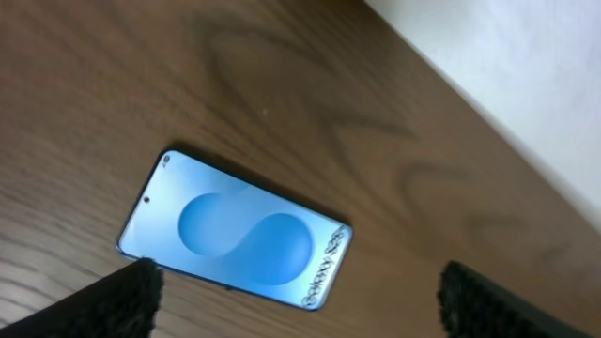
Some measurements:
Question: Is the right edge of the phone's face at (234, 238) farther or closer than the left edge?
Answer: farther

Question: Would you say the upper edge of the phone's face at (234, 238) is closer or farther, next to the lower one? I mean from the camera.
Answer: closer

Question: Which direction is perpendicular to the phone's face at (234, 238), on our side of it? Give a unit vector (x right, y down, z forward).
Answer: [0.36, 0.08, -0.93]

